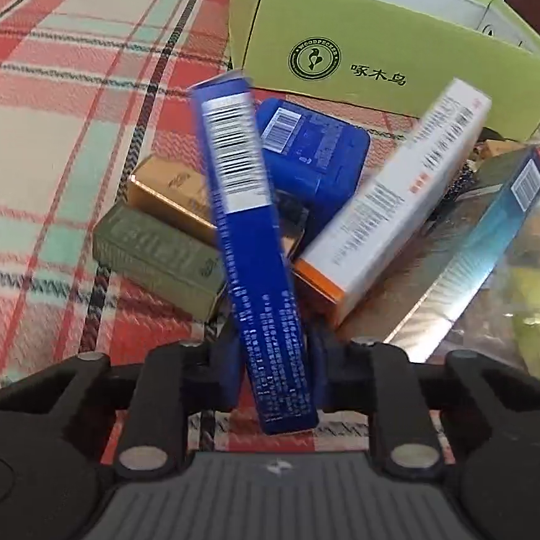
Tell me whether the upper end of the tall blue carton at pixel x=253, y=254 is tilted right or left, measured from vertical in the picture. left
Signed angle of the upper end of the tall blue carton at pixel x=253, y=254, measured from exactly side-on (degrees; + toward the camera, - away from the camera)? 2
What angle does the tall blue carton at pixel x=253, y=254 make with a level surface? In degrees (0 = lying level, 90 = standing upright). 33 deg
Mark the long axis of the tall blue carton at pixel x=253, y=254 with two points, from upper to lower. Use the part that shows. x=218, y=75 and x=291, y=432
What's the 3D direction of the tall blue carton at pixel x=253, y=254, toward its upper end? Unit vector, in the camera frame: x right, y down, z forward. (-0.20, -0.98, -0.07)
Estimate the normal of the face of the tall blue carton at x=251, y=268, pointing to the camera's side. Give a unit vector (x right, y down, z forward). (-0.02, 0.07, -1.00)
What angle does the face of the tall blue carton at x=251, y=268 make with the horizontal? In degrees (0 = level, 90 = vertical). 42 deg
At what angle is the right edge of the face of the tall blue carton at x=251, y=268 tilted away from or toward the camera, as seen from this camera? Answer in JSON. {"direction": "toward", "degrees": 4}
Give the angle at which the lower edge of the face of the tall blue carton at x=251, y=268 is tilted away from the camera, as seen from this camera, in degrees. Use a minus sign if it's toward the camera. 4
